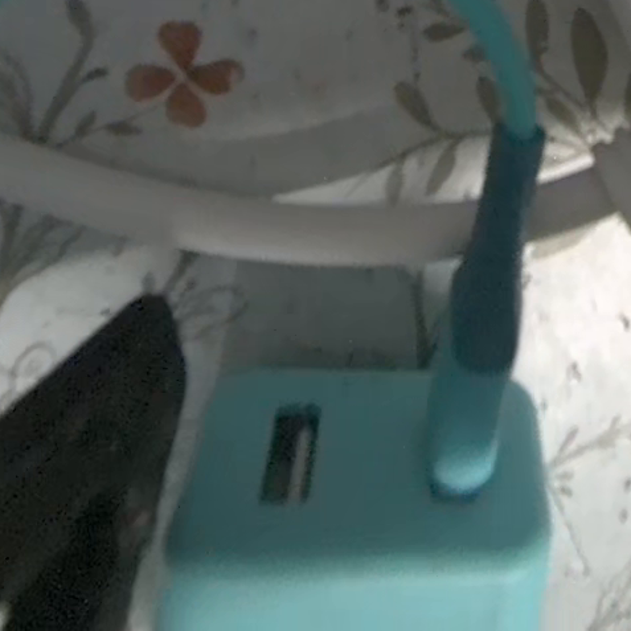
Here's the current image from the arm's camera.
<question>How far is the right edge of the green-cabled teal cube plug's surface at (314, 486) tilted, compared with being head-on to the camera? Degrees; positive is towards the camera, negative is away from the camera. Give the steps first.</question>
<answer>Normal (right, down, forward): (0.01, -0.63, -0.78)
Result: -1</answer>
